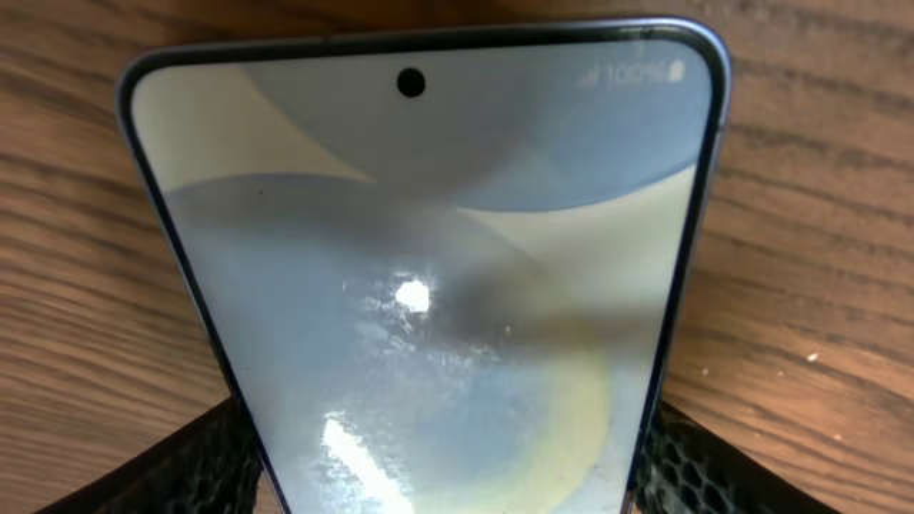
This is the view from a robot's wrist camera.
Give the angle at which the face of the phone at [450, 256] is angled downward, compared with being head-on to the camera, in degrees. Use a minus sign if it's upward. 29
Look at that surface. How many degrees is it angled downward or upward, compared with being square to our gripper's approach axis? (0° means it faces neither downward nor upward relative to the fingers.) Down by 3°
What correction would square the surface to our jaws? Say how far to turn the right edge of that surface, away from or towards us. 0°
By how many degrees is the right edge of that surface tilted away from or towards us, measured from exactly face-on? Towards by 2°
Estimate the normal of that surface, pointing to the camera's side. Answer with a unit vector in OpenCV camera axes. [-0.01, 0.48, -0.87]
